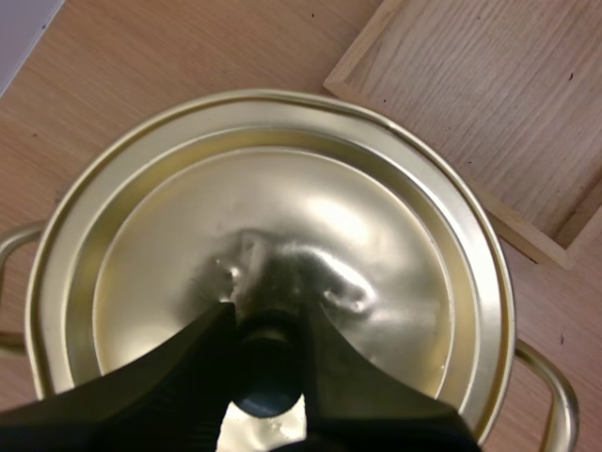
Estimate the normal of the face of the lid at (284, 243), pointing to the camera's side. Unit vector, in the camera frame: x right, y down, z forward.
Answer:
(-0.03, 0.10, -0.99)
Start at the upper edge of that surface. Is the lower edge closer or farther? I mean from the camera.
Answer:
farther
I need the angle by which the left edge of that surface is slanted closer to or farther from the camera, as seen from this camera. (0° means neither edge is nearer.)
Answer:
4 degrees farther from the camera
